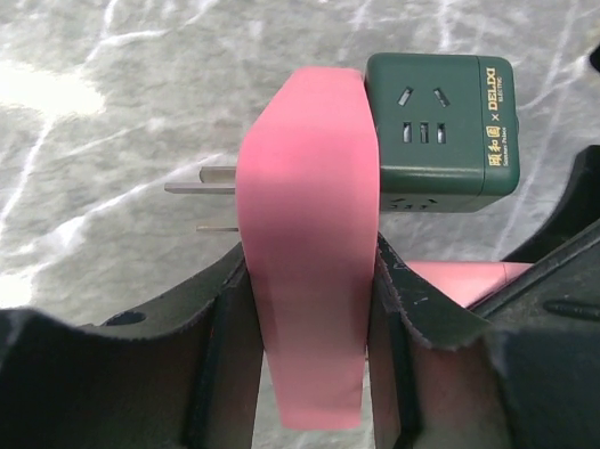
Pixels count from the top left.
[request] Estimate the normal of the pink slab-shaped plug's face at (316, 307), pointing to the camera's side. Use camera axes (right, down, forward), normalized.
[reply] [-0.04, 0.69, -0.72]
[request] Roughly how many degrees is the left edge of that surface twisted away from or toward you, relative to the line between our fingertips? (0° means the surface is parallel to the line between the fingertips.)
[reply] 2° toward me
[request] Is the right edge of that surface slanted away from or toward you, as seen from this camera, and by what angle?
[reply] 1° toward me
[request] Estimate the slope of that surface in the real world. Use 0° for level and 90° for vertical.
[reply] 41°
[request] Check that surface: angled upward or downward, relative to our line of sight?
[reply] downward
